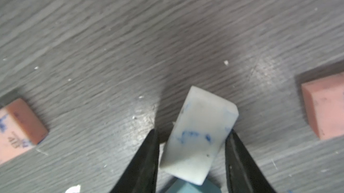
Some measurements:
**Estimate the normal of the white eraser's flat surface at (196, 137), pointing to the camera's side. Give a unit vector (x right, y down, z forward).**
(-0.18, 0.40, -0.90)

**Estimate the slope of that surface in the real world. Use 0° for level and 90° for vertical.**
8 degrees

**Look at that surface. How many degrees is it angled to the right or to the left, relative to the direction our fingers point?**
3 degrees left

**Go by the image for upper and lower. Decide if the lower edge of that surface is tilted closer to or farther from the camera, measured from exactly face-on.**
Farther

